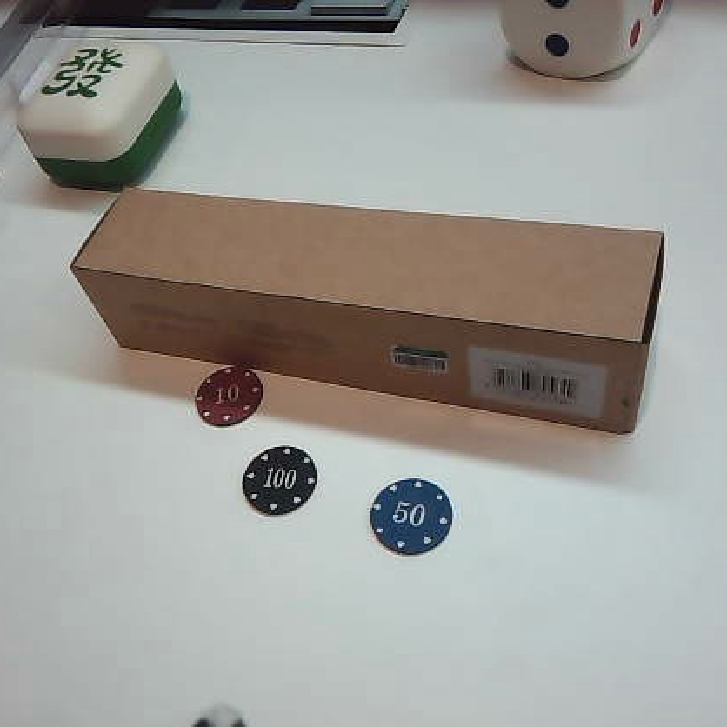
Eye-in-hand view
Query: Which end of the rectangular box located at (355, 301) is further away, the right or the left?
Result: Left
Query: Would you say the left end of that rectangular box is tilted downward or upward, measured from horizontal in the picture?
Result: Up
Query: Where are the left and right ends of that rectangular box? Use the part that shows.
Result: (72, 254) and (650, 348)
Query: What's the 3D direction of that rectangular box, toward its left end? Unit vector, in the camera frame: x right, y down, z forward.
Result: x=-0.93, y=-0.18, z=0.31
